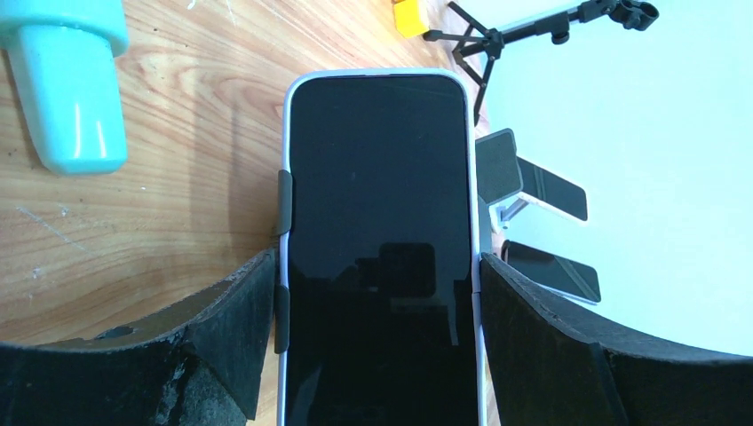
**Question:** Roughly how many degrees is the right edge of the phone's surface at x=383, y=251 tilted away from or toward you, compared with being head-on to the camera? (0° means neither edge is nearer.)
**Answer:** Toward by 1 deg

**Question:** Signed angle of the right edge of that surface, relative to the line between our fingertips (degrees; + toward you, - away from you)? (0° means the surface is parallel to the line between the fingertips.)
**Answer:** 1

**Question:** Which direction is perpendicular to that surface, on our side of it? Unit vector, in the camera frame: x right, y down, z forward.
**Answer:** [-0.03, -0.12, -0.99]

